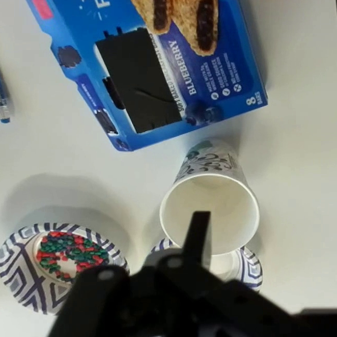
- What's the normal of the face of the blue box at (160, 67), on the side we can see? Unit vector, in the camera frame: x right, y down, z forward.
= (-0.11, 0.45, -0.89)
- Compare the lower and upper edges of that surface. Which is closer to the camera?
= upper
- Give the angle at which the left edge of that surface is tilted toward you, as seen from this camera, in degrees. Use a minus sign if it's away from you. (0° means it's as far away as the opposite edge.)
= -7
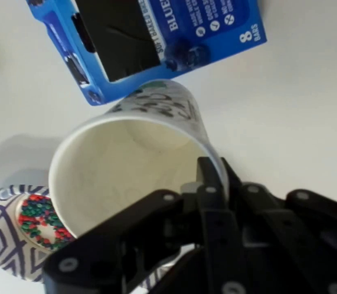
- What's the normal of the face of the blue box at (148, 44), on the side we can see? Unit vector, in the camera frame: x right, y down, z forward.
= (-0.07, 0.44, -0.90)
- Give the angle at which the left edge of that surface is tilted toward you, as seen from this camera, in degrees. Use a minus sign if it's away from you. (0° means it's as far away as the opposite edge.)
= -7
